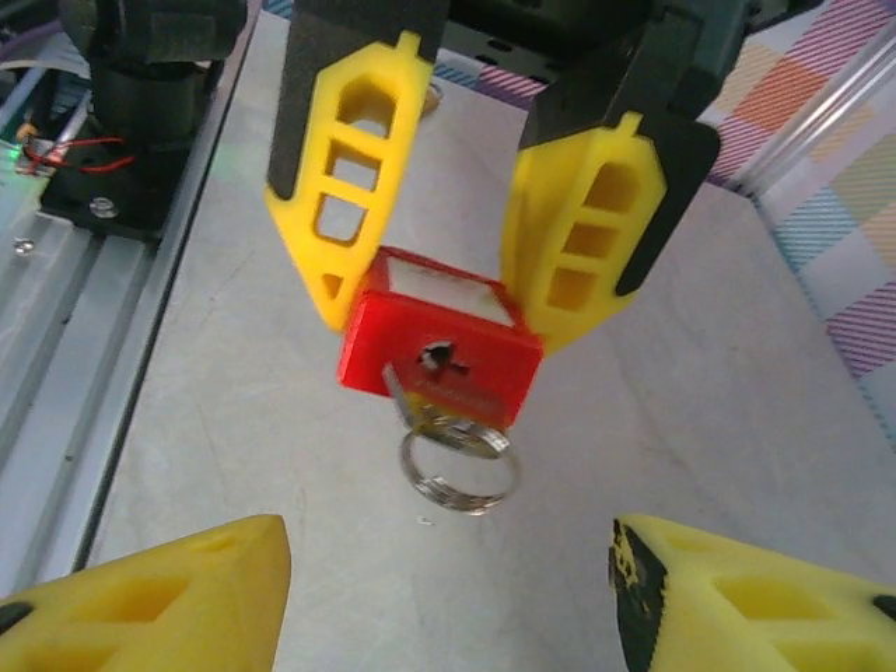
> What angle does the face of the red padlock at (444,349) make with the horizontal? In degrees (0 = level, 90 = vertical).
60 deg.
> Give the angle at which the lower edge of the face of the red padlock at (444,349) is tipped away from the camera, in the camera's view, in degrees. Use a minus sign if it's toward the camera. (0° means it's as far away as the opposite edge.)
24
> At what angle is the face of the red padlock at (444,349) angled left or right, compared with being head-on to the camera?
Right by 7 deg.
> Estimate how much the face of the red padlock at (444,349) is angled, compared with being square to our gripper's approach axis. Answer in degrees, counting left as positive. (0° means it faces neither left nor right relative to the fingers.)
-6
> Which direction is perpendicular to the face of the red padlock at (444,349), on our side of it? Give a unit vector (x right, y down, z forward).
x=0.11, y=0.38, z=-0.92
